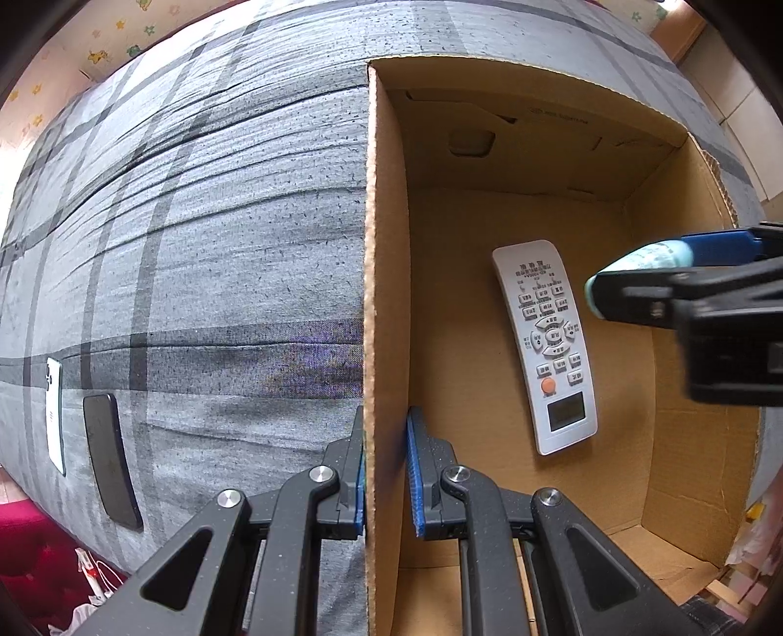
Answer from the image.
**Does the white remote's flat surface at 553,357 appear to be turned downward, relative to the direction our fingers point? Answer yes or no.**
No.

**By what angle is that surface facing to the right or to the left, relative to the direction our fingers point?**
5° left.

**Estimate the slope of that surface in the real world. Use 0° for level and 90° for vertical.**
5°.

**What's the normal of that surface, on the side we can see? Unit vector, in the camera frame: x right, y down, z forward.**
[-0.06, -0.13, -0.99]

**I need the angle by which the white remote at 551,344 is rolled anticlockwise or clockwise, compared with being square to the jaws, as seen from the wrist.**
13° anticlockwise.

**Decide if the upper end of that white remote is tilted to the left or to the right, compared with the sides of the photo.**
Left.

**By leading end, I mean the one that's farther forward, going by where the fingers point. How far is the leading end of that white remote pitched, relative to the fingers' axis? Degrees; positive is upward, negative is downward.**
70

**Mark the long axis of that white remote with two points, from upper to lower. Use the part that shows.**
523,239 and 565,451

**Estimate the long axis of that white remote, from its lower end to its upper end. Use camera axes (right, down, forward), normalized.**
[-0.21, -0.97, 0.13]

